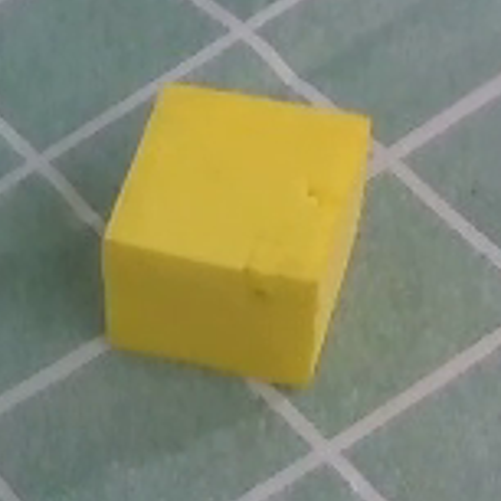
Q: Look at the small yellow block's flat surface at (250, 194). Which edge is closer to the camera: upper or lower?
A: The lower edge
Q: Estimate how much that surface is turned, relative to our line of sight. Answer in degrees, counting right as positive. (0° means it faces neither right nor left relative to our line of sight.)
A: 0
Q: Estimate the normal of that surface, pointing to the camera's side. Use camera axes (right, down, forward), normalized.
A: [0.00, -0.55, -0.83]
